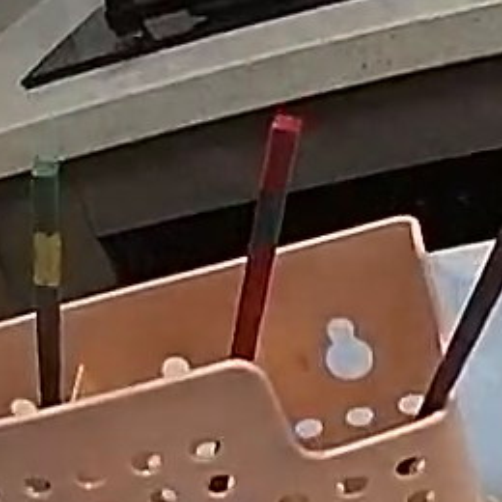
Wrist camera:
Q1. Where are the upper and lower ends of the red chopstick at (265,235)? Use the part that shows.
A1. (288,110) and (242,360)

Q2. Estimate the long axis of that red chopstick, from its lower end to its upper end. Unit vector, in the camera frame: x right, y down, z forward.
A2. (0.14, -0.79, -0.60)

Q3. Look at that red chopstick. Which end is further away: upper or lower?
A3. Lower.

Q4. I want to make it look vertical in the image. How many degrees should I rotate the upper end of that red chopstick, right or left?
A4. Turn it 10° left.

